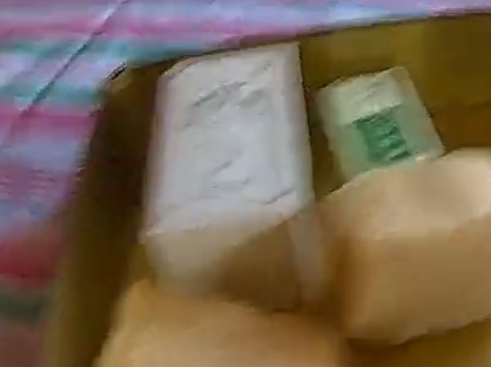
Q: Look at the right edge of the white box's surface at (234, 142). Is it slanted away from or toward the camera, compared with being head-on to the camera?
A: Toward the camera.
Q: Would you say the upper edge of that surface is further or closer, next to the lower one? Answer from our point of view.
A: Further.
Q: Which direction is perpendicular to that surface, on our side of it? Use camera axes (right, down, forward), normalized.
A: x=-0.17, y=-0.72, z=-0.68
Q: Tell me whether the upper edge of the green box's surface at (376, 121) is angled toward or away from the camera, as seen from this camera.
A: Away from the camera.
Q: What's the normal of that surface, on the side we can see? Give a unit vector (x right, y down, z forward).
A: x=-0.22, y=-0.70, z=-0.68
